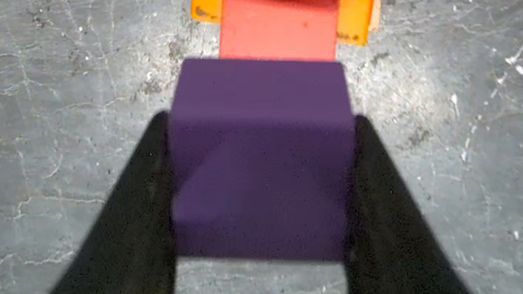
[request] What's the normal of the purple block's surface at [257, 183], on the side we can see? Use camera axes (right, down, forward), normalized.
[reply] (0.01, 0.63, -0.78)
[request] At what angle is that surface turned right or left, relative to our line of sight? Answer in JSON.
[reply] {"direction": "none", "degrees": 0}
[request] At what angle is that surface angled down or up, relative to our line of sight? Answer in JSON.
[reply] {"direction": "down", "degrees": 42}
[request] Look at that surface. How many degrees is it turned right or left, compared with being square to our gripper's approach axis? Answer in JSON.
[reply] {"direction": "none", "degrees": 0}
